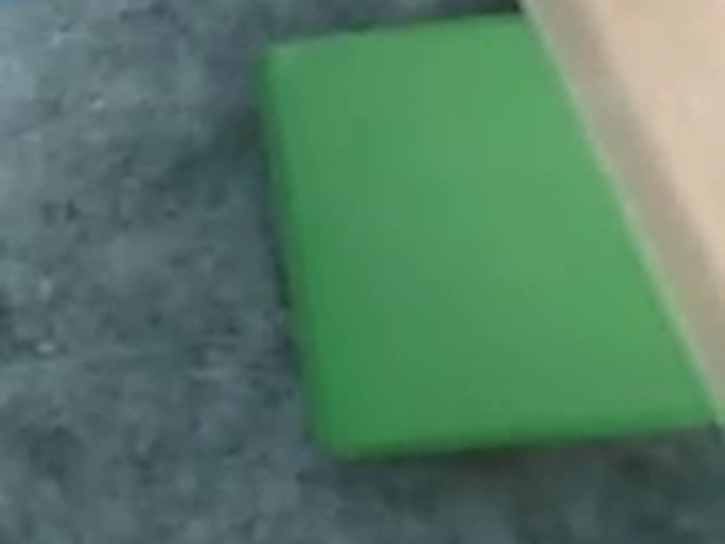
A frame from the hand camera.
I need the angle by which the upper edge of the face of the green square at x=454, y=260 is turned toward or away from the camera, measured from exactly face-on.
2° away from the camera

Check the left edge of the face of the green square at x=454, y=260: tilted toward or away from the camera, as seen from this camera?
toward the camera

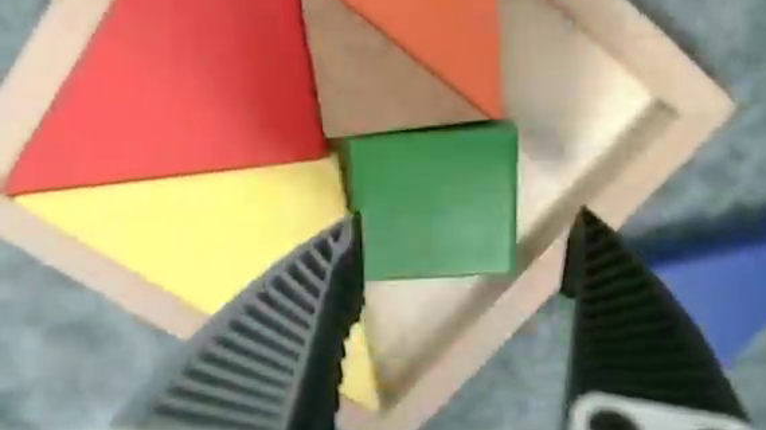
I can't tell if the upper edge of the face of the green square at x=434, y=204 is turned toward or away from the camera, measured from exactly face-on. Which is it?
toward the camera

